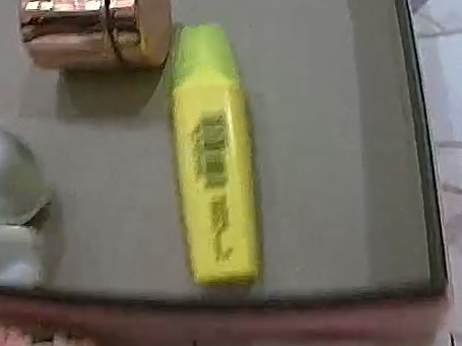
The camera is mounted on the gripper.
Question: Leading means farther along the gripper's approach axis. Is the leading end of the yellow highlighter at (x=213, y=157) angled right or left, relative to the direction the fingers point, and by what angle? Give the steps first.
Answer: Ends: upper (x=199, y=24); lower (x=228, y=288)
Axis, lower to upper (right, down, forward): x=-0.11, y=-0.92, z=0.36
Fingers: x=-0.04, y=-0.61, z=0.79
Result: 6 deg left

